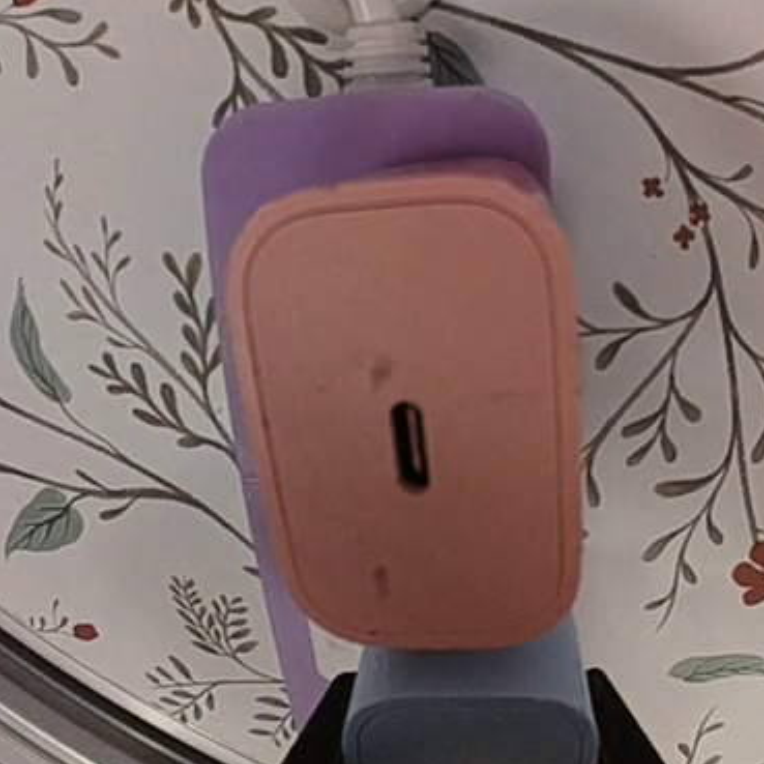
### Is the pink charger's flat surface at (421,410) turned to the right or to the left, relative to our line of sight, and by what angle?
6° to the left

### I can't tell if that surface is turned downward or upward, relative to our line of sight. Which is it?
Downward

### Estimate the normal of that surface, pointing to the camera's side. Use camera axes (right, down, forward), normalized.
x=-0.16, y=0.27, z=-0.95

